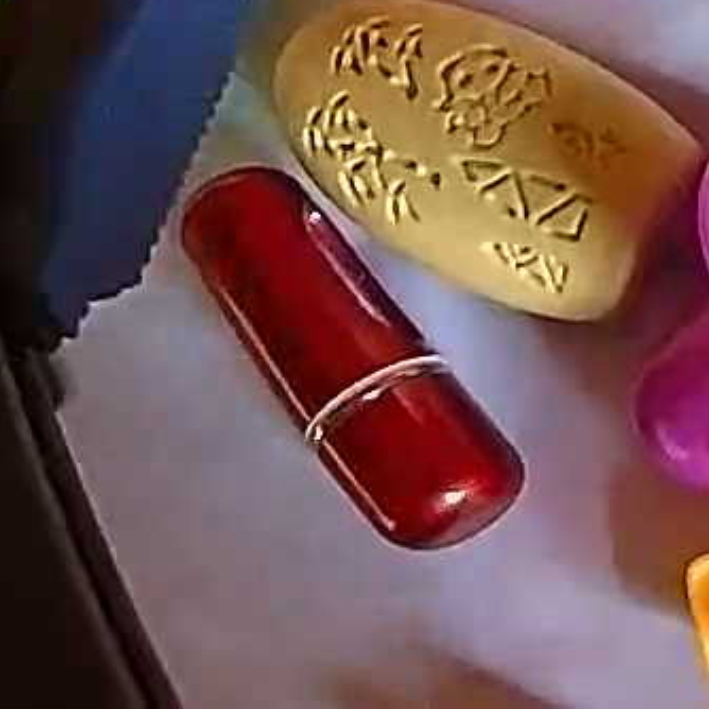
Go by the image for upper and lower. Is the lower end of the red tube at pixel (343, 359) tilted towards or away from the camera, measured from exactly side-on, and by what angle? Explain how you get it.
Ends: lower (472, 535); upper (226, 173)
Axis, upper to lower (right, down, forward): x=0.48, y=0.80, z=-0.37
Result: 22° towards the camera
